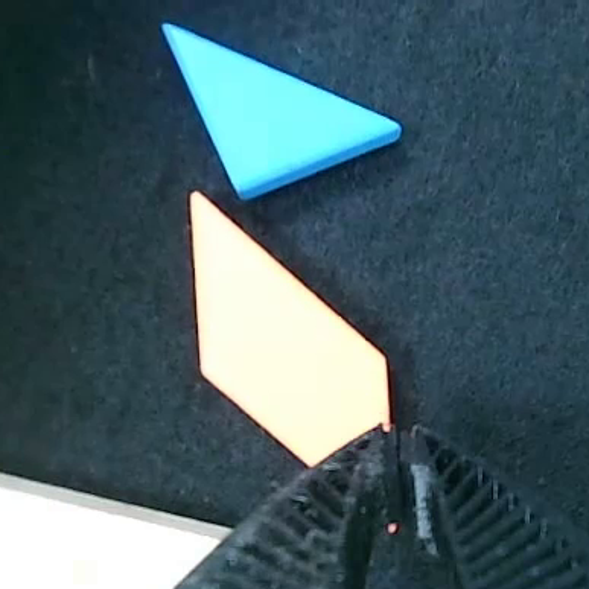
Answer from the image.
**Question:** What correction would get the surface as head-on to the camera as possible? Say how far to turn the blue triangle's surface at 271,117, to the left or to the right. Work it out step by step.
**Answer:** Normal (right, down, forward): [-0.07, -0.15, -0.99]
Result: turn it 5° to the right

